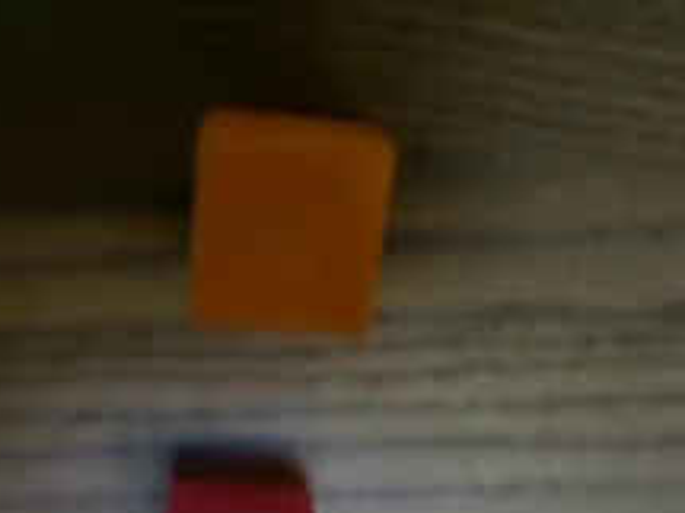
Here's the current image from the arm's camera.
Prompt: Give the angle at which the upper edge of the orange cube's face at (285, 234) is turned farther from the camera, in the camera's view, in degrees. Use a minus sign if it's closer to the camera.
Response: -13

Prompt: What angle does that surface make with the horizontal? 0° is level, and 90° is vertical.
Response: 3 deg

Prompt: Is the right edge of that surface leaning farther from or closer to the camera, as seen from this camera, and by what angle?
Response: farther from the camera by 1 deg

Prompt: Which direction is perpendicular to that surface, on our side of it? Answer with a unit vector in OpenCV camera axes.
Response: x=0.07, y=0.25, z=-0.97

